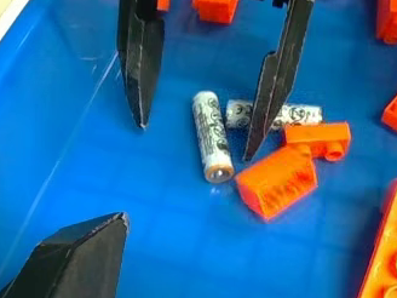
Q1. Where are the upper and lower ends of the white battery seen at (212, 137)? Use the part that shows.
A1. (202, 91) and (222, 182)

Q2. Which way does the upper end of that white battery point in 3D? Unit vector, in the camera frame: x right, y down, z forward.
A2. (-0.15, -0.77, 0.62)

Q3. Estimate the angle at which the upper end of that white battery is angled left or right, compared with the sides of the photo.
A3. 13 degrees left

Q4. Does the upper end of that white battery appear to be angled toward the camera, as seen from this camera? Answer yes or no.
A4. no

